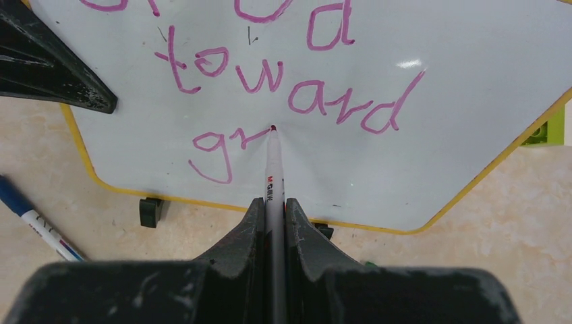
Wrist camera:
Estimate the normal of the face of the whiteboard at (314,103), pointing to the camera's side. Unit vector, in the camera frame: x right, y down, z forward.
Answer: [-0.04, 0.72, -0.69]
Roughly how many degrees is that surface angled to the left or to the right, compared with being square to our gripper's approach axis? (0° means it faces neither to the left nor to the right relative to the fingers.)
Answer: to the left by 2 degrees
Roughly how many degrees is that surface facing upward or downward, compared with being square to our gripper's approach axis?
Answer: upward by 3 degrees
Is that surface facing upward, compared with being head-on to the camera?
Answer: no
